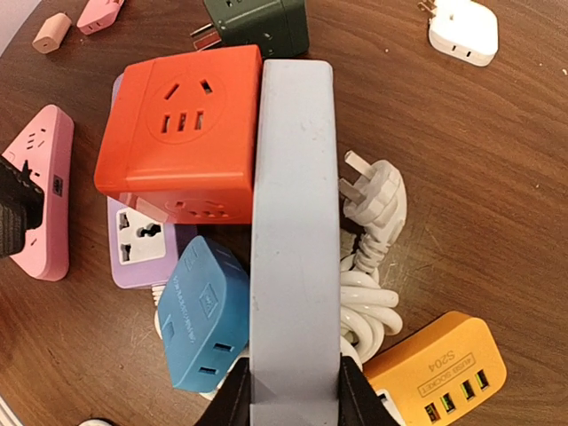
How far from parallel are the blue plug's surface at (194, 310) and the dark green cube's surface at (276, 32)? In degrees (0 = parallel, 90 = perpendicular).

60°.

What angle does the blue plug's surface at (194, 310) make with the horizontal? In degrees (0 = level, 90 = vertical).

43°.

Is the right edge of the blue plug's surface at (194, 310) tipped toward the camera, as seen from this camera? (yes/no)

Yes.

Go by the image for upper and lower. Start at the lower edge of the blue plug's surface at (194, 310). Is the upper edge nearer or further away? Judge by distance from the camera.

Further away.

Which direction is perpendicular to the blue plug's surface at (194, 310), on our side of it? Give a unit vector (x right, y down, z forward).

[-0.72, -0.41, -0.56]

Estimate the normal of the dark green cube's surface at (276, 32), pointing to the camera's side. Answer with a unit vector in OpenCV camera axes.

[0.38, 0.89, -0.25]

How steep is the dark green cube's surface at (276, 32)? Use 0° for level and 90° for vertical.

90°.

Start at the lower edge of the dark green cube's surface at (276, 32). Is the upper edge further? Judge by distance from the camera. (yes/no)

No.

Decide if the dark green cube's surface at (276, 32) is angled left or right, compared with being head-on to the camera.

Right.

